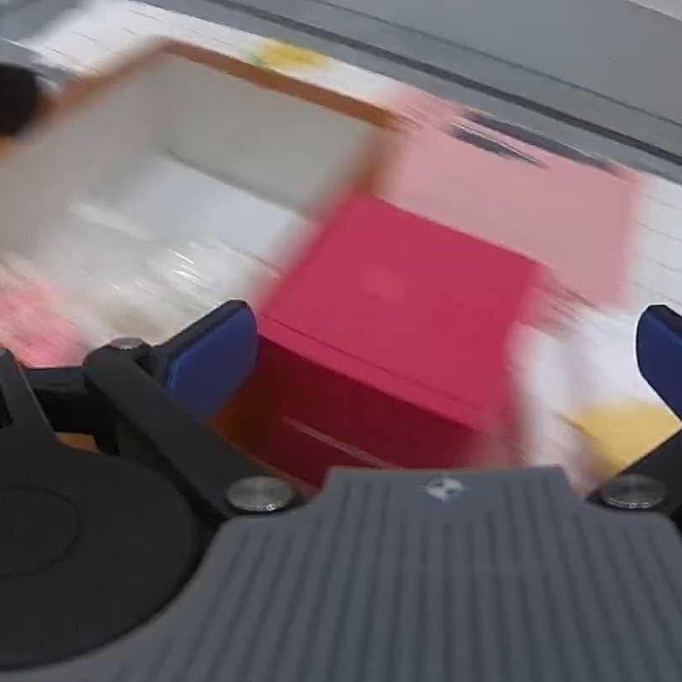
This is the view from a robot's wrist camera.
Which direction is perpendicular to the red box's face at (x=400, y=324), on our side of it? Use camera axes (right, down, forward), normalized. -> x=0.10, y=-0.63, z=-0.77
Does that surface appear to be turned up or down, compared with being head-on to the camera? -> up
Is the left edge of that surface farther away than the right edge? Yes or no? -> no
